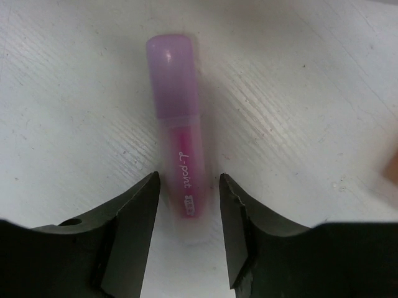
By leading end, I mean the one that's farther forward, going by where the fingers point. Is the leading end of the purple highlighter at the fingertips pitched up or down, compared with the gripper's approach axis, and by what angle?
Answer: up by 58 degrees
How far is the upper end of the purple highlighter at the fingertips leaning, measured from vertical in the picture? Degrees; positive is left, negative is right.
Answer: 8
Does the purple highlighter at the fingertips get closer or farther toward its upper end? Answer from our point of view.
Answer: closer
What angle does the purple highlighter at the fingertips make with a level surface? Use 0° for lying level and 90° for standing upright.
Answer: 6 degrees
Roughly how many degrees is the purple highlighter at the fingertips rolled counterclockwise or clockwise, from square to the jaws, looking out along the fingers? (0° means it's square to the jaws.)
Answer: counterclockwise by 8 degrees
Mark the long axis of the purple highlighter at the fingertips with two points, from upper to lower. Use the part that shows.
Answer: [166, 34] and [195, 237]
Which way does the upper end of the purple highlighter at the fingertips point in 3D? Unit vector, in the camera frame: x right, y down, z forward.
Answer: (-0.11, -0.95, -0.30)
